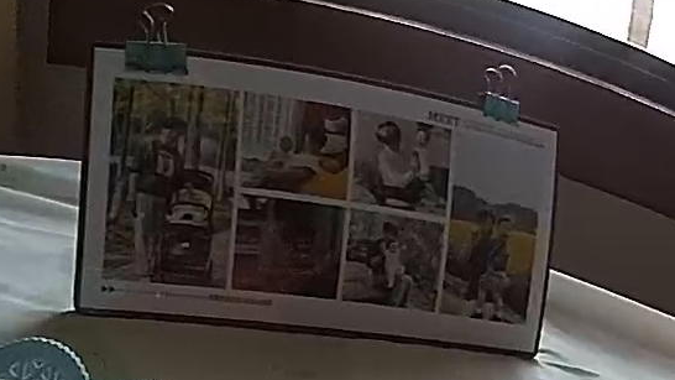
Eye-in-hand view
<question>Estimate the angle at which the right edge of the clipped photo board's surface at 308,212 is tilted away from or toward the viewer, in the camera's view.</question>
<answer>20° away.</answer>
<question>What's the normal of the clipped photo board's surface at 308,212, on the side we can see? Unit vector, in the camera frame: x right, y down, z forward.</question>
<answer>[0.37, 0.00, -0.93]</answer>
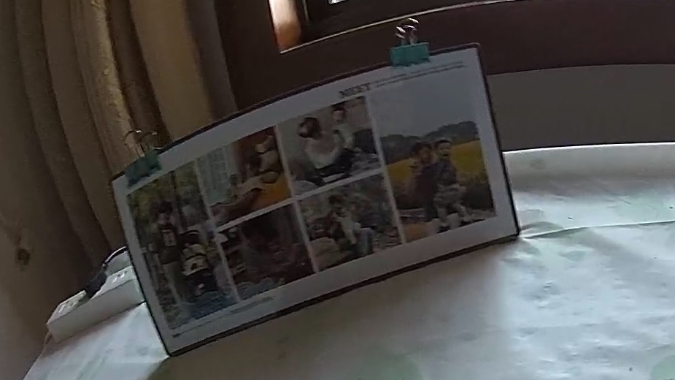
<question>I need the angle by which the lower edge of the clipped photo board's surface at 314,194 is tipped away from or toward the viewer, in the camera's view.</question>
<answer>3° away.</answer>
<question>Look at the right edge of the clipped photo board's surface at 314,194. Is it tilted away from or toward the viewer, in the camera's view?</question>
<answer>Toward.</answer>
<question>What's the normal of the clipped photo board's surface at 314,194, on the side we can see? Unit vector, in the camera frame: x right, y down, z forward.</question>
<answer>[-0.10, 0.05, -0.99]</answer>
